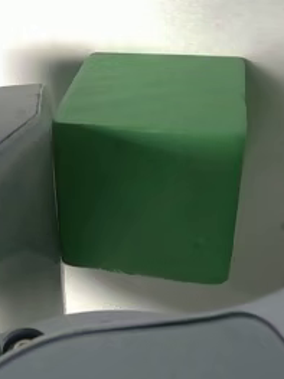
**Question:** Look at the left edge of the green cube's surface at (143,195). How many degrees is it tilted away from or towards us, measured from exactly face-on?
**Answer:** 4 deg away

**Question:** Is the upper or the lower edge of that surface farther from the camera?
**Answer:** lower

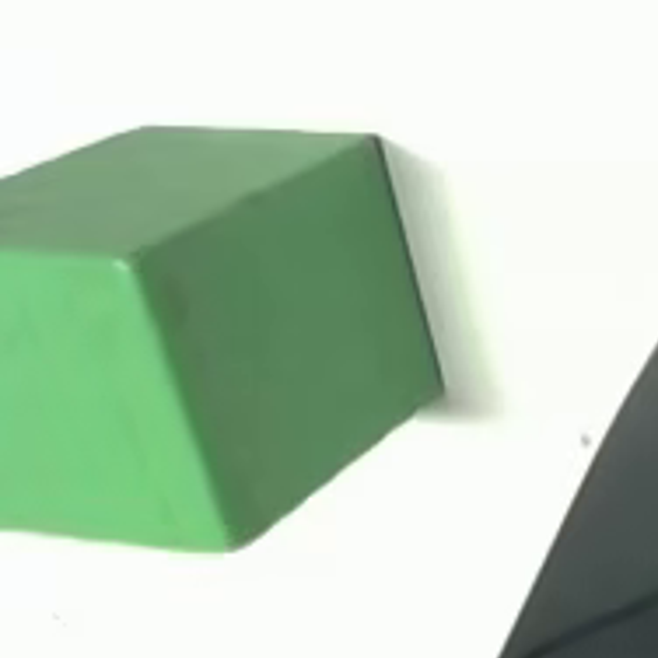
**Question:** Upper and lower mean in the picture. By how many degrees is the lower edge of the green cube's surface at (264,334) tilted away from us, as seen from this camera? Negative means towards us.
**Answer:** 7

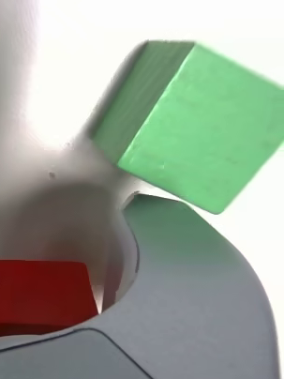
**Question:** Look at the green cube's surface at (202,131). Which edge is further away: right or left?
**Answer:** right

